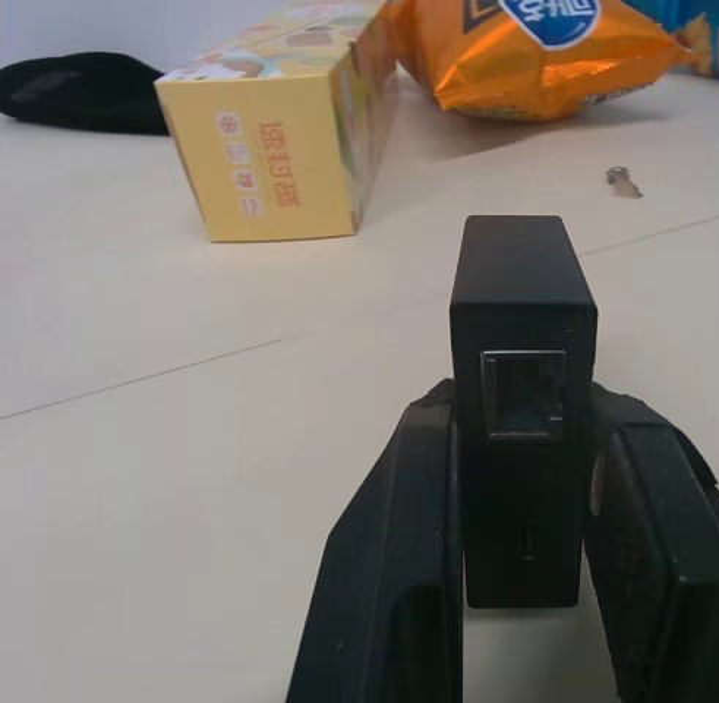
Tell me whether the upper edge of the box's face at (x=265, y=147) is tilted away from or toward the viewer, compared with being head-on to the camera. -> Toward the viewer
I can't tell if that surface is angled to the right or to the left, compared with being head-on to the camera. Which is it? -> To the left
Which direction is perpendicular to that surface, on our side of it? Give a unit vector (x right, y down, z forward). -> (-0.16, 0.57, -0.80)
